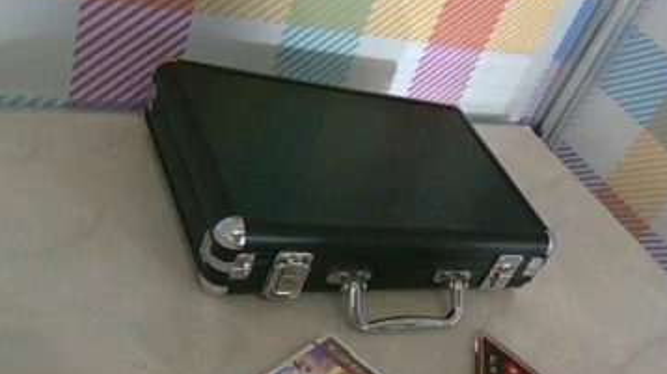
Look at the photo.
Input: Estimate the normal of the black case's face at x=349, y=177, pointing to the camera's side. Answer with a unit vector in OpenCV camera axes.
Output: x=0.34, y=-0.76, z=-0.55
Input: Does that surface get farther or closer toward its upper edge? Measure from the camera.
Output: Farther
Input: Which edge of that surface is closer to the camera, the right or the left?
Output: Left
